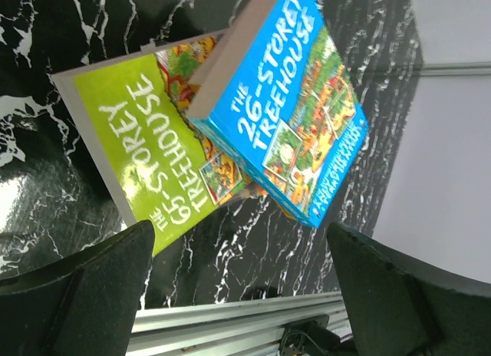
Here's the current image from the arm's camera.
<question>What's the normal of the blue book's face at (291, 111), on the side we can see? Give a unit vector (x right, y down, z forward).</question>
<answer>(0.73, 0.23, -0.64)</answer>
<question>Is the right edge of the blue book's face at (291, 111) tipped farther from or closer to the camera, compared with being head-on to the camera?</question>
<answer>farther</answer>
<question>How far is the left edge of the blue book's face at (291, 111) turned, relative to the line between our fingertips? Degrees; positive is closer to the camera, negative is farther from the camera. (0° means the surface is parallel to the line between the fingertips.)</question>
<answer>47</answer>
